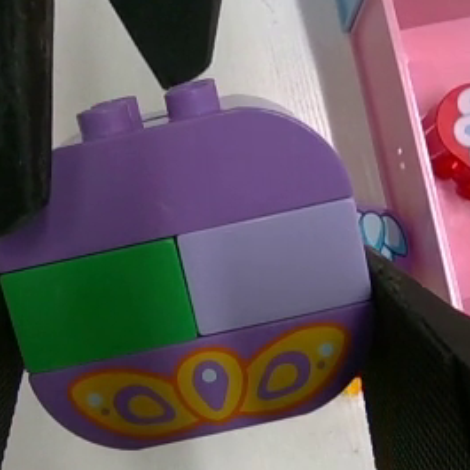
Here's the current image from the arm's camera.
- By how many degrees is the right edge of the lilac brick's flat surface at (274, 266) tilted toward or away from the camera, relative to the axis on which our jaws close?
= away by 2 deg
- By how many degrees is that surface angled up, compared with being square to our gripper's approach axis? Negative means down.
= 43
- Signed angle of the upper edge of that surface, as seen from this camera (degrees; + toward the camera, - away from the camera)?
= 15
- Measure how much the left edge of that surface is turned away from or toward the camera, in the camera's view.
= toward by 7 deg
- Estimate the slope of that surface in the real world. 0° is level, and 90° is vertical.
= 17 deg
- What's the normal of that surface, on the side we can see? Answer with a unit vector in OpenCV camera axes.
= x=0.06, y=0.21, z=-0.98
